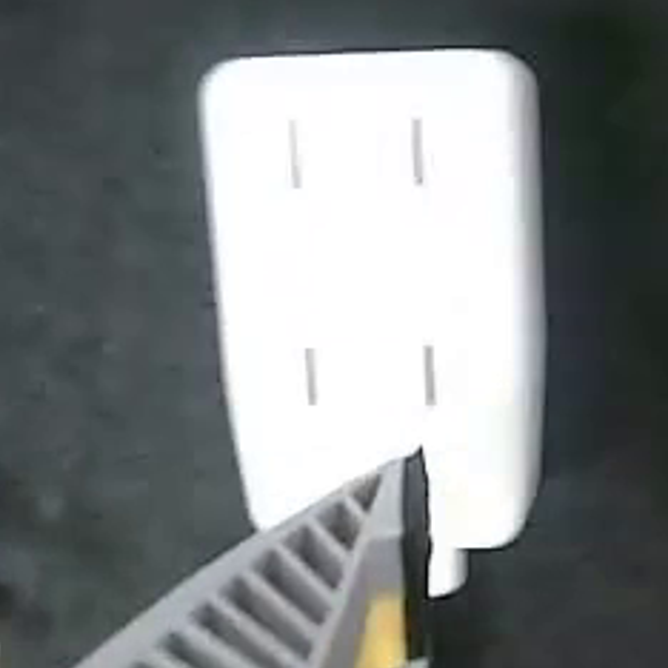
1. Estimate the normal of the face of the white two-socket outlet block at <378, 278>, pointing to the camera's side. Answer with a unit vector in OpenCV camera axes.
(-0.26, 0.17, -0.95)
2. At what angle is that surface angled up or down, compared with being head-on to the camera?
down by 7 deg
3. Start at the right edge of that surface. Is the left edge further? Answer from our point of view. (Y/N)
Y
